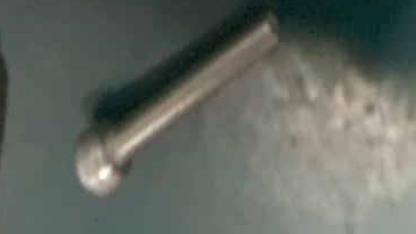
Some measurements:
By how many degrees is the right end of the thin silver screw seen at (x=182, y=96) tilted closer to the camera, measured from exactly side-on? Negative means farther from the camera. 27
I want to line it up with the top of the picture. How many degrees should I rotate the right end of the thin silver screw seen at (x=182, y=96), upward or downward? Turn it 37 degrees down
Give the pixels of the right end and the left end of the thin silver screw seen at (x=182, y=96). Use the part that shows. (x=278, y=23) and (x=78, y=176)
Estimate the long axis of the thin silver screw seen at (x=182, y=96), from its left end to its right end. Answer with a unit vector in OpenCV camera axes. (0.77, -0.47, -0.44)
